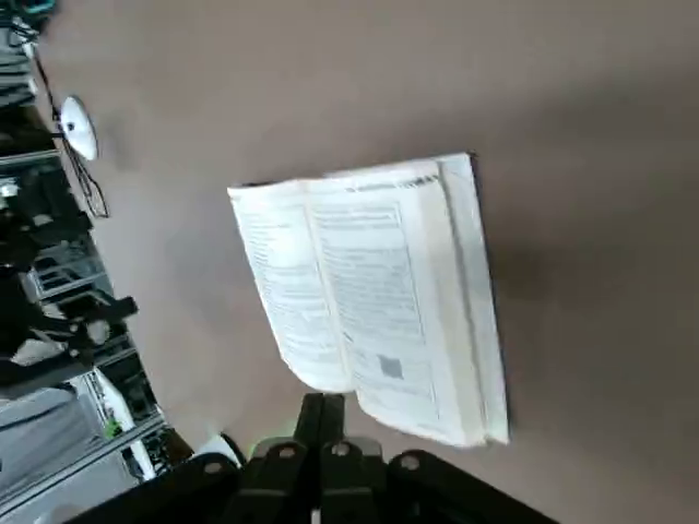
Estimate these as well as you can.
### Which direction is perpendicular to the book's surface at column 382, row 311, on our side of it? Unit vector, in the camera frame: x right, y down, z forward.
[-0.70, 0.33, -0.63]

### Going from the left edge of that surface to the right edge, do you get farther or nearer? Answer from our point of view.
Nearer.

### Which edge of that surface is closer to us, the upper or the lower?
Upper.

